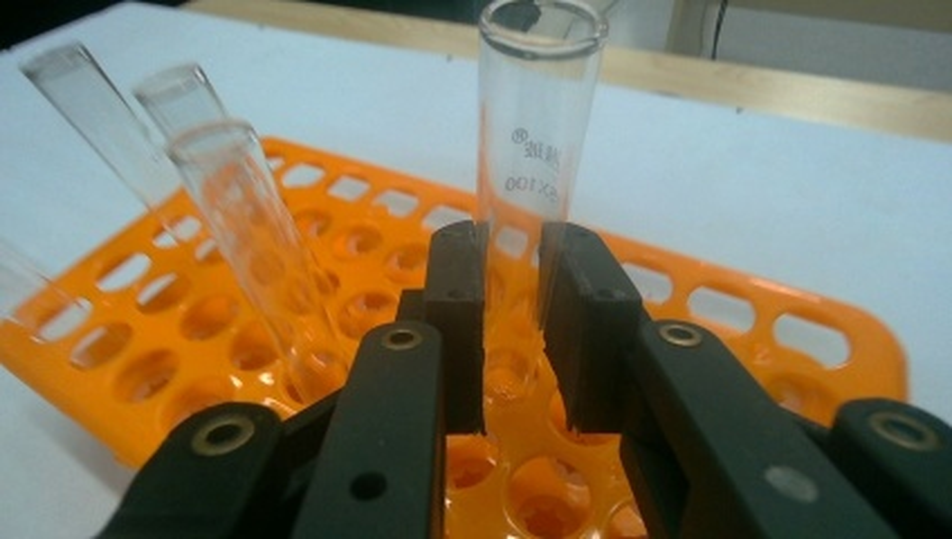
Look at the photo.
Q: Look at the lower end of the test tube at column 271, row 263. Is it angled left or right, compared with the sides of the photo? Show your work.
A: Ends: lower column 332, row 390; upper column 204, row 124
Result: right
